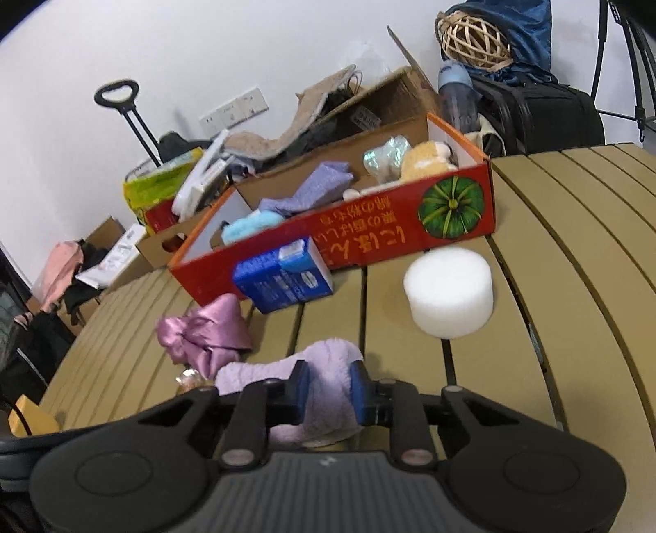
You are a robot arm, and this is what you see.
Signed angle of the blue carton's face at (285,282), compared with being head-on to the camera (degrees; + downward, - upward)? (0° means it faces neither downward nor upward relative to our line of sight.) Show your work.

Normal (right, down, forward): x=0.02, y=0.66, z=-0.75
Result: 45

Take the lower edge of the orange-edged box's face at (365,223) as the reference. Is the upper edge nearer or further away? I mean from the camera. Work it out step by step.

Normal (right, down, forward): x=-0.06, y=0.64, z=-0.77
Result: nearer

